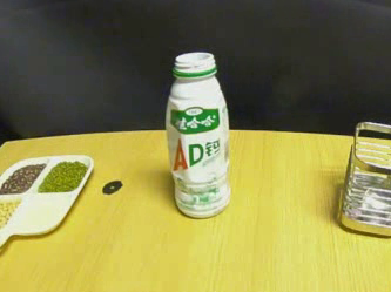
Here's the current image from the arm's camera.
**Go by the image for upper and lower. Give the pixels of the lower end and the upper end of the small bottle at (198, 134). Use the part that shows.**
(205, 217) and (195, 52)

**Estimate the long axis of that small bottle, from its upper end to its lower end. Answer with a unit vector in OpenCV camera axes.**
[0.08, 0.92, 0.39]

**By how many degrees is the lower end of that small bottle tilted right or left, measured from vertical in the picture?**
Right by 3°.

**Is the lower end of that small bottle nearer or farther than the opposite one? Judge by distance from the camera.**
Farther.

